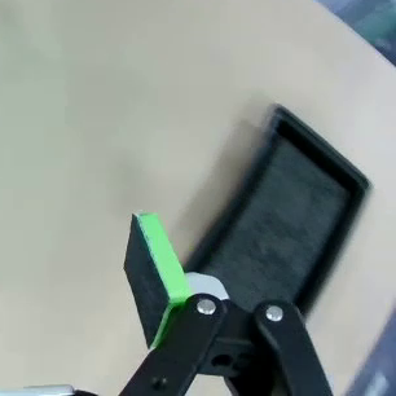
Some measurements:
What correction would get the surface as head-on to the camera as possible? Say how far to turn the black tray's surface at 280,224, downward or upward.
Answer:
turn it 3 degrees down
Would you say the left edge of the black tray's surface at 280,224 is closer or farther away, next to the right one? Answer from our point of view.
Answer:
closer
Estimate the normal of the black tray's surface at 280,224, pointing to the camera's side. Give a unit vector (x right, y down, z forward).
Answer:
(0.30, -0.10, -0.95)
